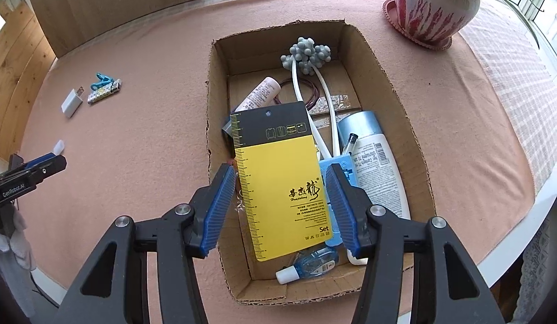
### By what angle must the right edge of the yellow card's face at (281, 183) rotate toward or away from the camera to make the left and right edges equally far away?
Turn it 6° toward the camera.

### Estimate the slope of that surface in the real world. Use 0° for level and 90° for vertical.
15°.

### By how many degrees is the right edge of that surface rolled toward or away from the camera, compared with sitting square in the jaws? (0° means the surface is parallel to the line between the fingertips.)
5° away.

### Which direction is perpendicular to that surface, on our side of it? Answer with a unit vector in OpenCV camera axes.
(0.08, -0.05, -1.00)

